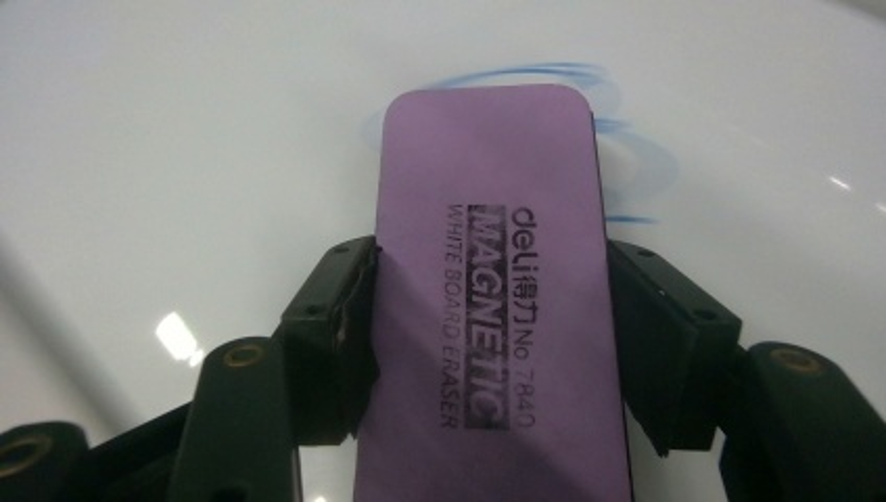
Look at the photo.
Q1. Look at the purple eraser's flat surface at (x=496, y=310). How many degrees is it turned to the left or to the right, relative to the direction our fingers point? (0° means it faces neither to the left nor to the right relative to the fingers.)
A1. left by 8°

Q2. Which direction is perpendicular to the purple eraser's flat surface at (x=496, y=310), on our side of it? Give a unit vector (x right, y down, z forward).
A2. [-0.10, -0.27, -0.96]

